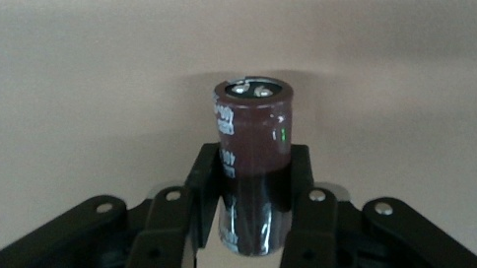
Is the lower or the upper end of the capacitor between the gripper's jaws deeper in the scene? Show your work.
Ends: lower (256, 255); upper (251, 77)
Axis, upper to lower (right, down, forward): [0.04, 0.90, 0.43]
Result: Lower
